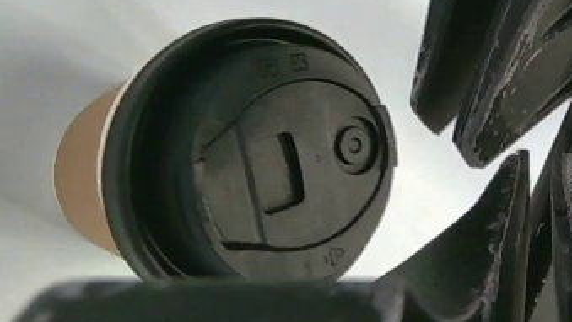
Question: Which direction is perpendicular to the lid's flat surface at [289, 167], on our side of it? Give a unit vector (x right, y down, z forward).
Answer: x=0.54, y=-0.07, z=-0.84

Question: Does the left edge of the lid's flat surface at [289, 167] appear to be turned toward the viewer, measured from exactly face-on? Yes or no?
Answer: Yes

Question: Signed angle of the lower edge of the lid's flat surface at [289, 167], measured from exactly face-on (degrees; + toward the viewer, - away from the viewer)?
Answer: 4

